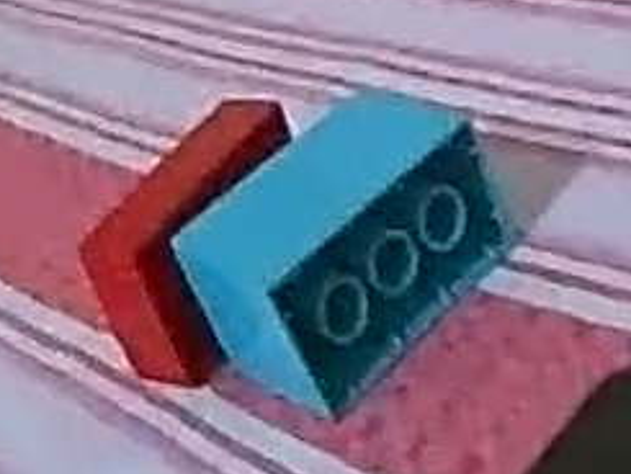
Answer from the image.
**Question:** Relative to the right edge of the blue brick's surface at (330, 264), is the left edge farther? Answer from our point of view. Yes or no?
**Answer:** no

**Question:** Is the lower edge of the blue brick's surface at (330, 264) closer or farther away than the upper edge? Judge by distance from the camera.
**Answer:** farther away

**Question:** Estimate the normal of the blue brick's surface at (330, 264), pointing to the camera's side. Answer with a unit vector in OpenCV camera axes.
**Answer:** x=0.59, y=0.21, z=-0.78

